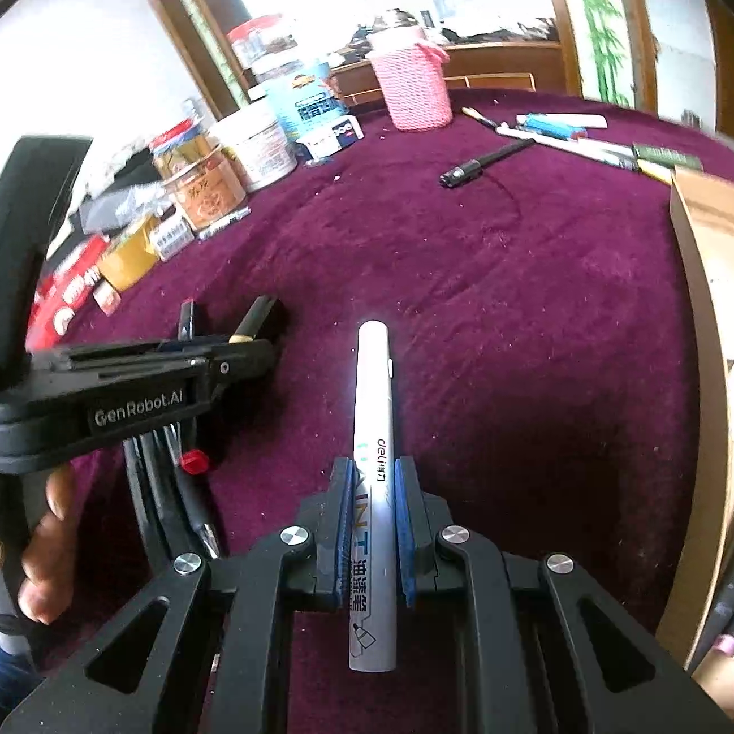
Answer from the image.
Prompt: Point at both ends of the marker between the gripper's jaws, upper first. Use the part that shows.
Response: 373,321 and 371,672

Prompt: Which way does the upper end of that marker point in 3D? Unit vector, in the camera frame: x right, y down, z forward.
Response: [0.01, -0.76, 0.65]

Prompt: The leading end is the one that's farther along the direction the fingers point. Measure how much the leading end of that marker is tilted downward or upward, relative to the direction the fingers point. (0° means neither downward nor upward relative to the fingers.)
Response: Up by 37°.

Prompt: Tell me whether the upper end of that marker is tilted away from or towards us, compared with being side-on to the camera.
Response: Away.

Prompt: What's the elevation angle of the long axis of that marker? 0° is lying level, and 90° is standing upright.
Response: 4°.

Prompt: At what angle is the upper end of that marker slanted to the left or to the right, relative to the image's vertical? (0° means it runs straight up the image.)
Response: 0°.

